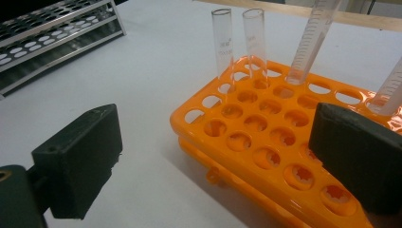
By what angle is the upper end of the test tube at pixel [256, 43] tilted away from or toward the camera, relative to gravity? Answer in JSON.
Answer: {"direction": "toward", "degrees": 2}
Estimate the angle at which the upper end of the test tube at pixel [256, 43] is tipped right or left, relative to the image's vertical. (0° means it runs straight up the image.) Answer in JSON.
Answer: {"direction": "left", "degrees": 5}
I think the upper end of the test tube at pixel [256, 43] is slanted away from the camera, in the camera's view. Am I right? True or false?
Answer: false
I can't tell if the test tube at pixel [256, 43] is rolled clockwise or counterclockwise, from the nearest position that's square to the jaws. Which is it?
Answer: counterclockwise
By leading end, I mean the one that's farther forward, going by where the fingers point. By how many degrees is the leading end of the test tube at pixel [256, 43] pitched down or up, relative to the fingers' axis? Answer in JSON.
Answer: {"direction": "down", "degrees": 61}
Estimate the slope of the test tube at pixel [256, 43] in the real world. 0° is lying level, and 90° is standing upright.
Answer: 82°
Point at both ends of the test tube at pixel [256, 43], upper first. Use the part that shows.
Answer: [252, 8] and [259, 76]
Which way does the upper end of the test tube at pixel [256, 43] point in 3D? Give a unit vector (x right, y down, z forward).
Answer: (-0.27, -0.66, -0.70)
